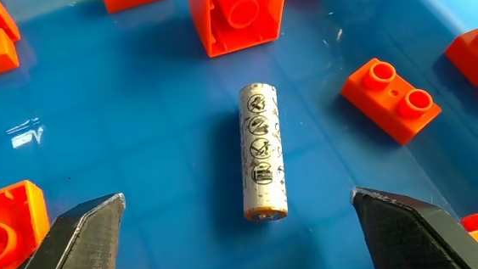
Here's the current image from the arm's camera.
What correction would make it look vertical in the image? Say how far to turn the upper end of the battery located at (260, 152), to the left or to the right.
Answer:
turn it right by 4 deg
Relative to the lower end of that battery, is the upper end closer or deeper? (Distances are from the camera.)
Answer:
deeper
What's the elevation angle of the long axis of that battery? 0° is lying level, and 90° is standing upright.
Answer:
0 deg
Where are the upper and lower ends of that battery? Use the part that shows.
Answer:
(255, 83) and (265, 219)
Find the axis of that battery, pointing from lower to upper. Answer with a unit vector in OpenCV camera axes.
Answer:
x=-0.04, y=-0.86, z=0.50
